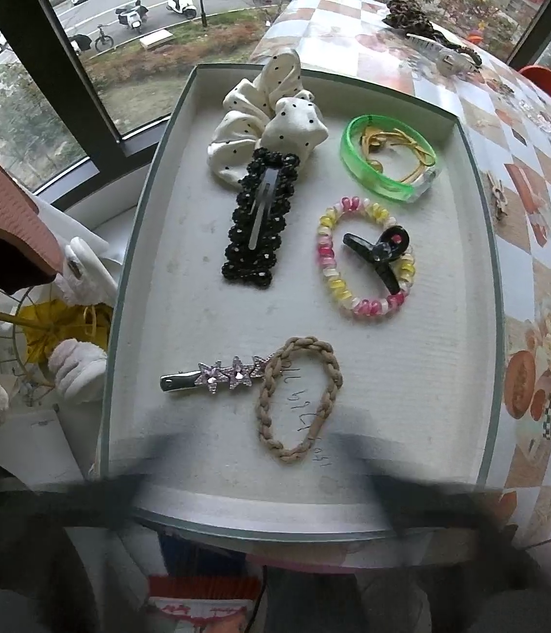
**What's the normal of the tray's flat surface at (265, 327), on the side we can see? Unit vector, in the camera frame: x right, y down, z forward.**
[0.07, -0.16, -0.98]

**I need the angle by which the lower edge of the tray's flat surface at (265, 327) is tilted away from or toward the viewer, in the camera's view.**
toward by 7 deg

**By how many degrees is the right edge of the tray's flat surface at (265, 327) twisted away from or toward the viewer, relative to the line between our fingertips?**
0 deg

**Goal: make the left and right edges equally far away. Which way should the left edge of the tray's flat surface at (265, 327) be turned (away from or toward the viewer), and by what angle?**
turn it away from the viewer by 2 deg

